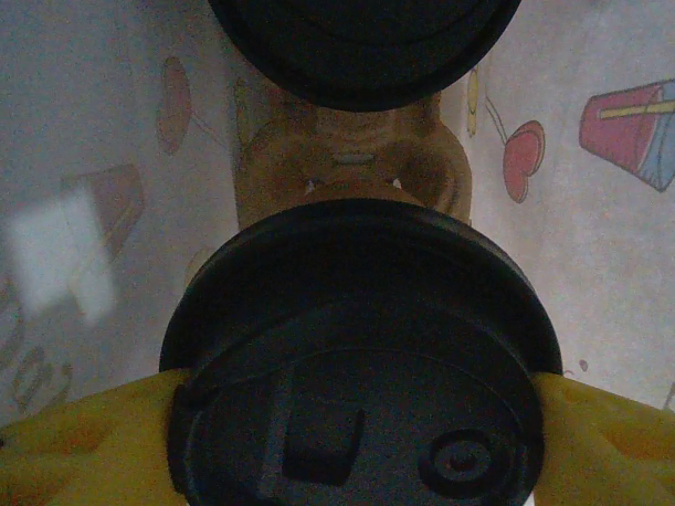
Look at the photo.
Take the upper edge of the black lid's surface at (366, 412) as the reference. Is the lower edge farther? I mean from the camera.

Yes.

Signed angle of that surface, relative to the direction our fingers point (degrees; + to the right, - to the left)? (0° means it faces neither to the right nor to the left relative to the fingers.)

2

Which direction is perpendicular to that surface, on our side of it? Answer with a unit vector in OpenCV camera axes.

(-0.02, 0.35, -0.94)

